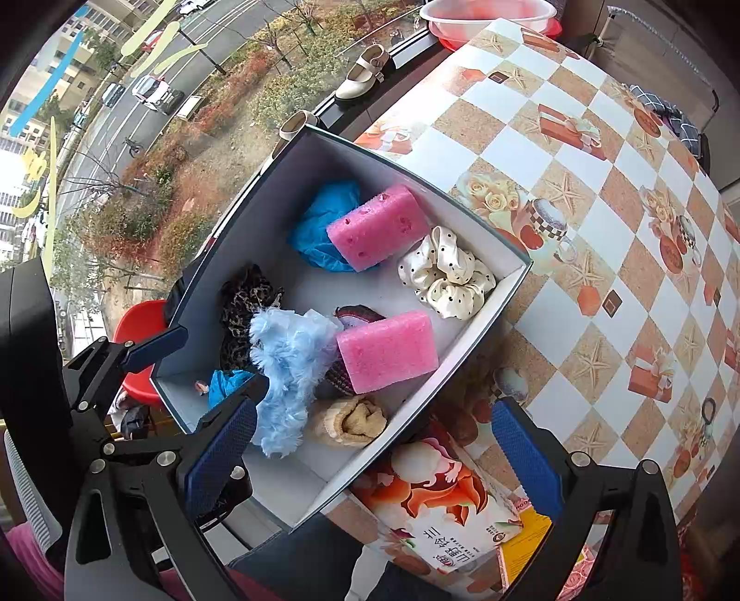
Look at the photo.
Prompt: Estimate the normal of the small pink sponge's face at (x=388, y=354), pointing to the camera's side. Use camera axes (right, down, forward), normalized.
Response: [0.12, 0.17, -0.98]

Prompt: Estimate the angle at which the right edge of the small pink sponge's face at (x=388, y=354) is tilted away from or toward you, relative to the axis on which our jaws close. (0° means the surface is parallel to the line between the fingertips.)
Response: away from me by 7 degrees

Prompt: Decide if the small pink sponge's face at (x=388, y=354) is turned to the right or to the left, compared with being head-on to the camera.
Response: to the right

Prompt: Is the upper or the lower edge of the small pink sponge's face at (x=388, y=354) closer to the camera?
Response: the upper edge

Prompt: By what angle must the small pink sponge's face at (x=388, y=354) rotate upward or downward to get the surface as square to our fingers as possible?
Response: turn it downward by 2 degrees

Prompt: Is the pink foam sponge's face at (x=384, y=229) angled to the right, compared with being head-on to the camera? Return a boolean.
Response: true

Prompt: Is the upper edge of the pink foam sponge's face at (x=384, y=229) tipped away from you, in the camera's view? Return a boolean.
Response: false

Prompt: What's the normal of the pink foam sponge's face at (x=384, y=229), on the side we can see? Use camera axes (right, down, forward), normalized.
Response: [0.22, 0.64, -0.73]

